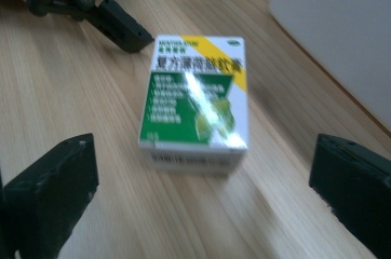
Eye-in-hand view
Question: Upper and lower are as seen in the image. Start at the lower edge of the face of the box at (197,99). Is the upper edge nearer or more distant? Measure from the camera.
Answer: more distant

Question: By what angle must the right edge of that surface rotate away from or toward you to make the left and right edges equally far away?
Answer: 0 degrees

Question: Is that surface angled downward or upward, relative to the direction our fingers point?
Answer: up

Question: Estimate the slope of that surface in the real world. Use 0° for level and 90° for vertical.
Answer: 1 degree

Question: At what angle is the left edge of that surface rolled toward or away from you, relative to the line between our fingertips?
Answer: away by 4 degrees

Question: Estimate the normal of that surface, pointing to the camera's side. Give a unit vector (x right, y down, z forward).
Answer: (-0.01, -0.44, -0.90)

